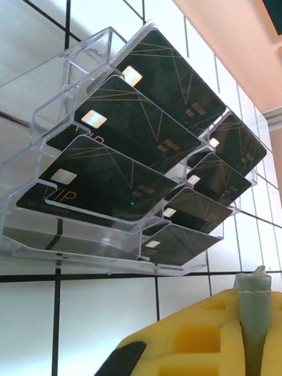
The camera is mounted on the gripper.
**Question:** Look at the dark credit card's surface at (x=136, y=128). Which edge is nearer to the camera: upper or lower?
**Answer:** The upper edge

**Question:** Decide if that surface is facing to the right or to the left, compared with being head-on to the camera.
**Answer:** To the right

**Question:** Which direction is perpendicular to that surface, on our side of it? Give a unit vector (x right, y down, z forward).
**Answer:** [0.32, 0.74, -0.59]

